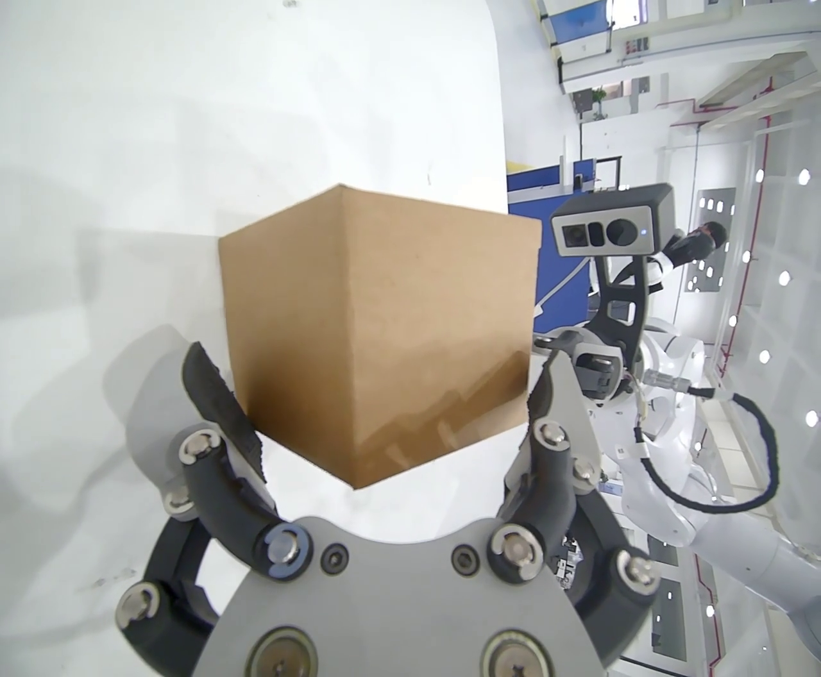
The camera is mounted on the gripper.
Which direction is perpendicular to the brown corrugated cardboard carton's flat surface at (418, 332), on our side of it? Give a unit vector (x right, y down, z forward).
(0.59, 0.13, -0.80)
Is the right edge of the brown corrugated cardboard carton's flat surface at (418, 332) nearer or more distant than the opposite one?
More distant
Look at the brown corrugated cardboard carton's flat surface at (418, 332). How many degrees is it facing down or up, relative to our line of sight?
Down by 8 deg
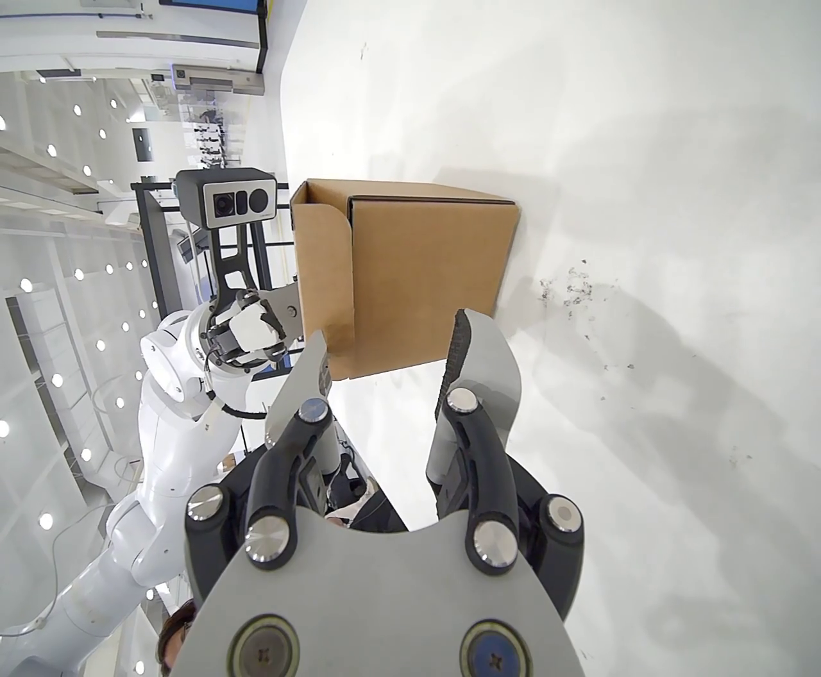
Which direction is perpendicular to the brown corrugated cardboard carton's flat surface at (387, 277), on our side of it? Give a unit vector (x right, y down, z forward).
(0.38, 0.53, -0.76)
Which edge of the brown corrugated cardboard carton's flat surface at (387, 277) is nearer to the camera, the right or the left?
Left
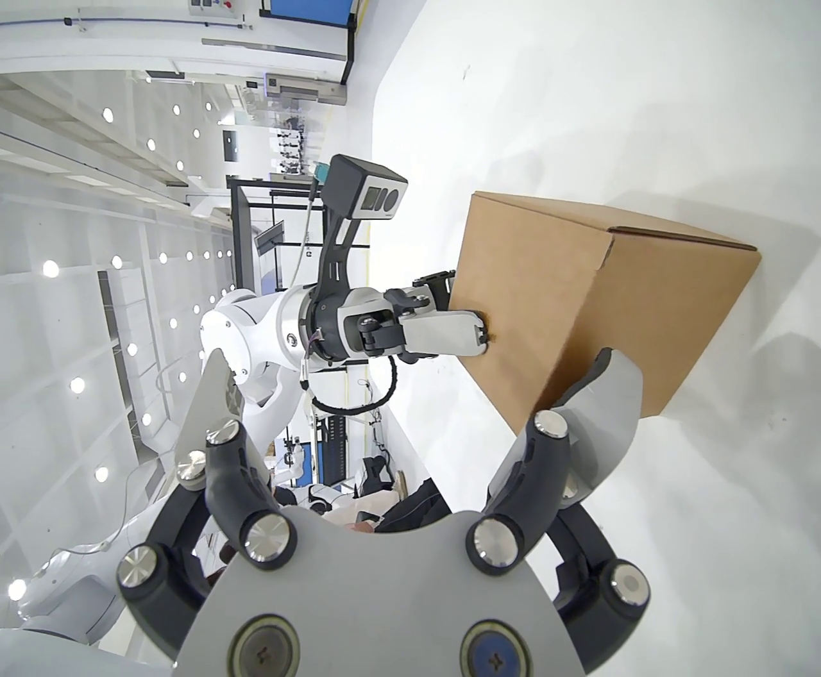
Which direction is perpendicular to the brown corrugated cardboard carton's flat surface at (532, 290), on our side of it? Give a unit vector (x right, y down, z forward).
(-0.92, 0.07, -0.37)
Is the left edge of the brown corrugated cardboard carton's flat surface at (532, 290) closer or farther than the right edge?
Farther
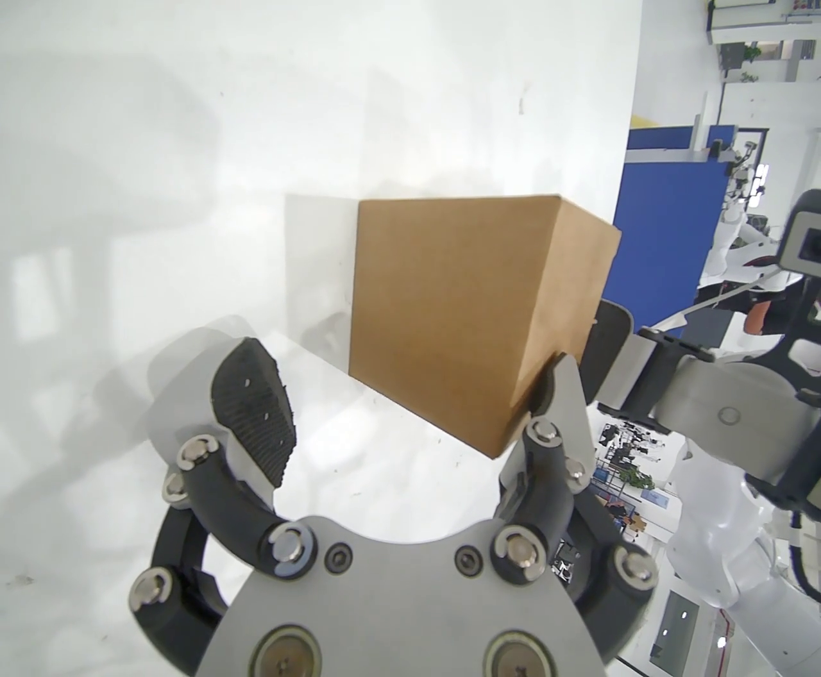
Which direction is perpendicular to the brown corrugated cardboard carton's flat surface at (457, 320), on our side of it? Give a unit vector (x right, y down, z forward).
(-0.59, 0.16, -0.79)
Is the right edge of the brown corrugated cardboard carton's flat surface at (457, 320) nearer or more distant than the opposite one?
Nearer
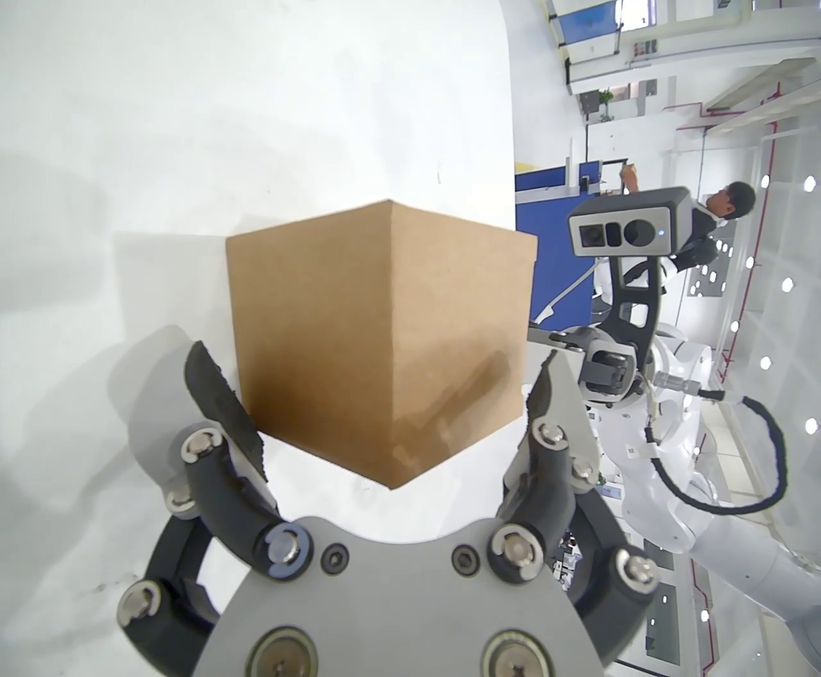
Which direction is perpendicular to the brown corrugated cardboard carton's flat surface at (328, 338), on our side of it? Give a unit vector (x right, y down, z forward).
(-0.48, 0.14, -0.86)
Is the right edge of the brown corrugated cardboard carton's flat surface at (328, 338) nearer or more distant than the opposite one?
Nearer
